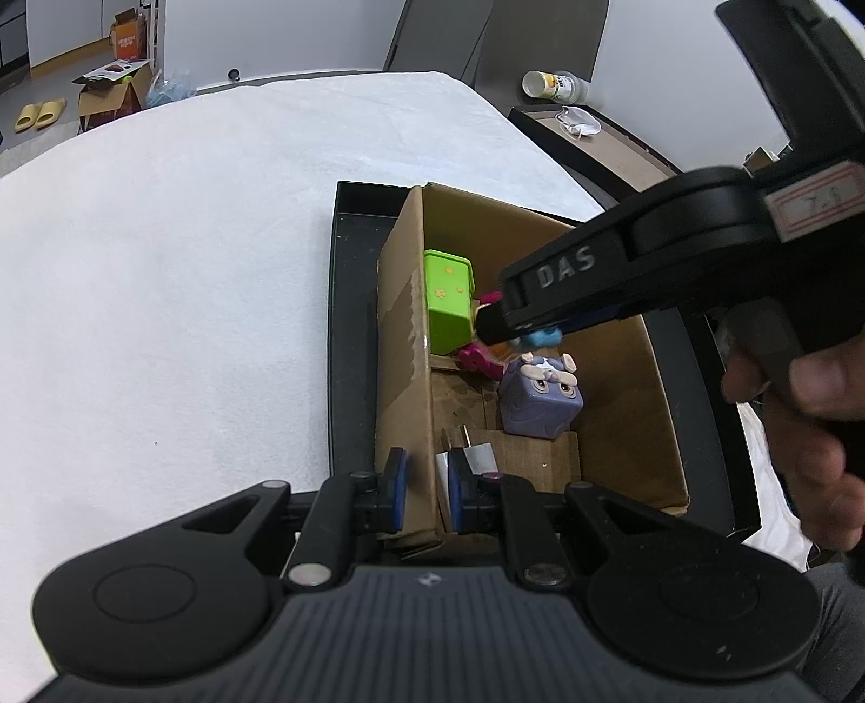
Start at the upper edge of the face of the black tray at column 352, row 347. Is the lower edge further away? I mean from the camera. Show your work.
Normal (right, down, forward): x=0.31, y=-0.51, z=-0.81
Result: no
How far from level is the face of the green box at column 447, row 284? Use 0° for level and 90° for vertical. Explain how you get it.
Normal (right, down, forward): x=0.32, y=-0.48, z=-0.82
Up: x=0.30, y=-0.49, z=-0.82
Result: 1°
